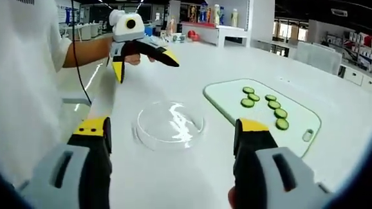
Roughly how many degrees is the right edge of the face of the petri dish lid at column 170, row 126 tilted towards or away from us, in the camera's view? Away by 3°.
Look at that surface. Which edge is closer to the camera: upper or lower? Lower.
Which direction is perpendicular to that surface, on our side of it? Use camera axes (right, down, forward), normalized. (0.09, -0.82, -0.56)
